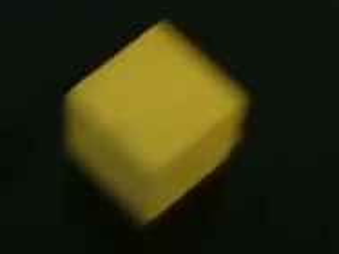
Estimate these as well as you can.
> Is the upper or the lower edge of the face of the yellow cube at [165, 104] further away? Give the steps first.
Normal (right, down, forward): (0.07, -0.51, -0.86)
Result: the upper edge
